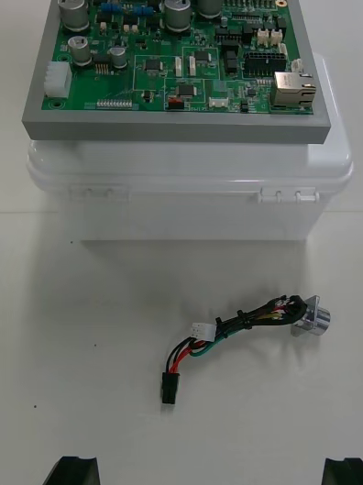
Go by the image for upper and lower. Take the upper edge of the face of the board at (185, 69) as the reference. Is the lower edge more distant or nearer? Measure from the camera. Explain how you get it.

Normal (right, down, forward): x=-0.01, y=-0.52, z=-0.85
Result: Nearer

